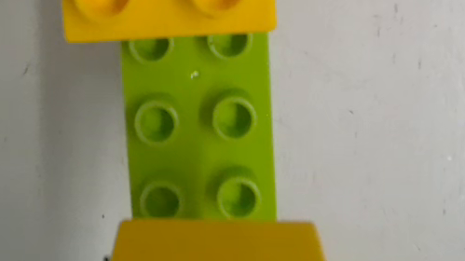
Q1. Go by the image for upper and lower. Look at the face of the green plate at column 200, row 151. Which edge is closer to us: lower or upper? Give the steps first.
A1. Normal (right, down, forward): [0.02, 0.30, -0.95]
Result: Upper.

